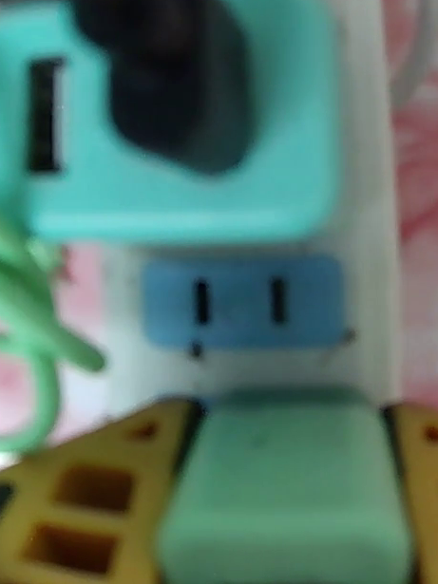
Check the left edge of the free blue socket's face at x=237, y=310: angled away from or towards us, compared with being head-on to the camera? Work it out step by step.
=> Normal (right, down, forward): x=-0.18, y=0.29, z=-0.94
Result: away from us
